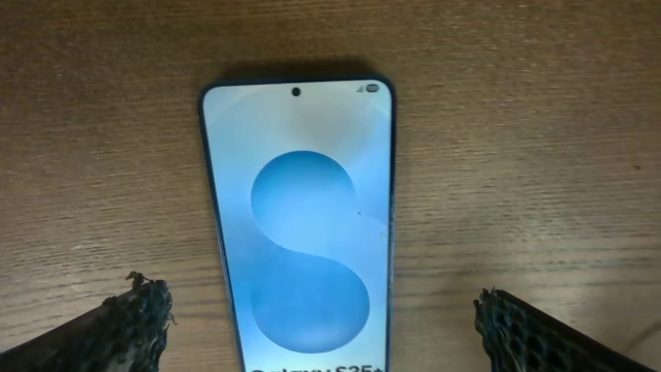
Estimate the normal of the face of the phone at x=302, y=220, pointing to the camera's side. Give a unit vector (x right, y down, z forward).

[0.03, 0.32, -0.95]

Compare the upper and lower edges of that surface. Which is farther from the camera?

the lower edge

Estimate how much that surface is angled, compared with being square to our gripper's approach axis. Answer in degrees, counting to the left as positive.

-2

